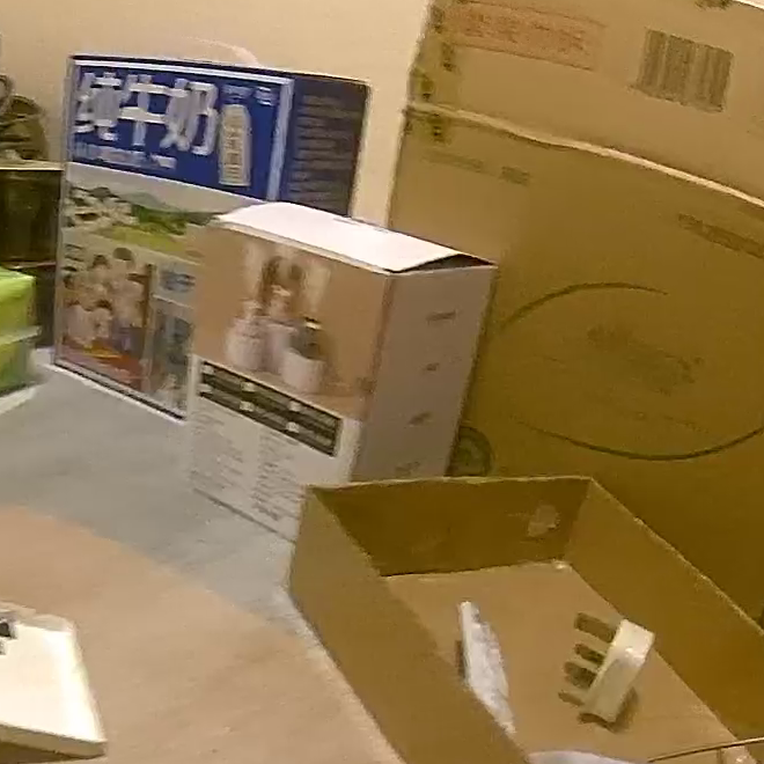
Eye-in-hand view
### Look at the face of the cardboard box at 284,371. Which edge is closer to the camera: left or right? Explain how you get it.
Normal (right, down, forward): (-0.52, 0.17, -0.84)
Result: the right edge

